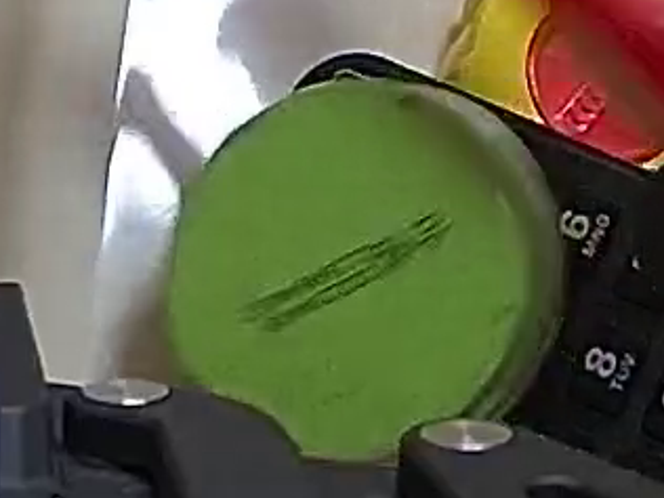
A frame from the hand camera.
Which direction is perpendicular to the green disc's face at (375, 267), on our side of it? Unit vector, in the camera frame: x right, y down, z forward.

x=-0.39, y=-0.09, z=-0.92

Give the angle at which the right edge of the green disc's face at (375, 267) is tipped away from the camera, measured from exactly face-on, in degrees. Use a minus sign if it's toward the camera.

-21

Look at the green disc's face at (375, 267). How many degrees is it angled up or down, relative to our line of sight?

Up by 5 degrees

